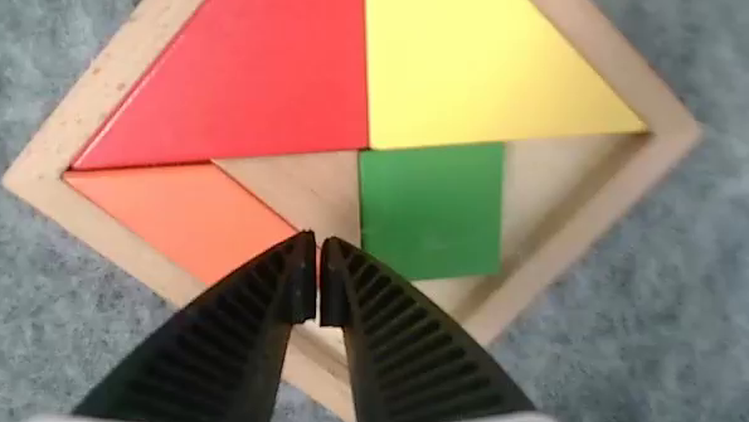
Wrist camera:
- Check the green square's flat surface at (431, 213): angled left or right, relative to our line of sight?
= right
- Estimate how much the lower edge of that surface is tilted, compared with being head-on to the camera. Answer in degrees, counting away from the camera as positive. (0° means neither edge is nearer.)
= 22
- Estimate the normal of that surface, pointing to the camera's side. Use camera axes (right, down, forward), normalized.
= x=0.16, y=0.36, z=-0.92
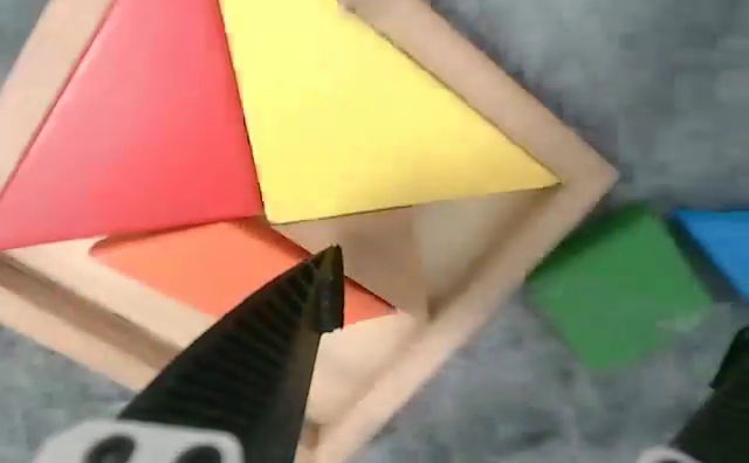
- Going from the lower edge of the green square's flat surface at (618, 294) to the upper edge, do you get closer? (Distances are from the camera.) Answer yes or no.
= yes
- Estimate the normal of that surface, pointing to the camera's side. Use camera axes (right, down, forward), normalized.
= x=0.01, y=0.42, z=-0.91
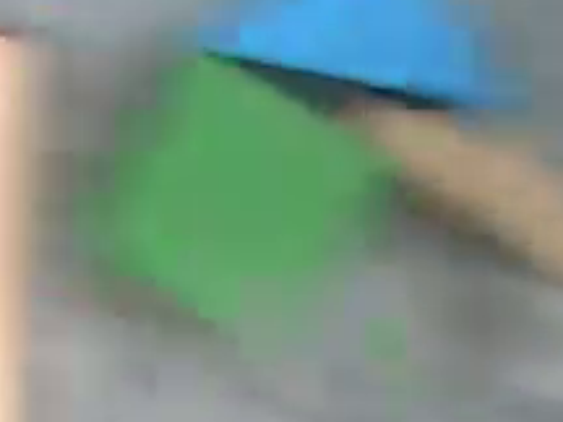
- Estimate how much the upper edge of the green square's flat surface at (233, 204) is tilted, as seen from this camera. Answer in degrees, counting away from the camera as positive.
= -6
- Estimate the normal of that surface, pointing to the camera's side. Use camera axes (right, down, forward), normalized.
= x=0.27, y=0.11, z=-0.96
